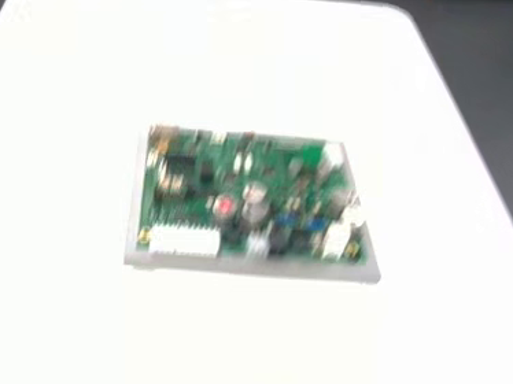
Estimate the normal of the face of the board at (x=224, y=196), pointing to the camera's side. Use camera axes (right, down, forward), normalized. x=0.18, y=-0.73, z=-0.66
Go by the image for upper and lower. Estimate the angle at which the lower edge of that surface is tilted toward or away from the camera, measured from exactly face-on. 47 degrees toward
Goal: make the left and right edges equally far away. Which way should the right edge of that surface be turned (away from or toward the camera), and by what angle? turn it 11 degrees toward the camera
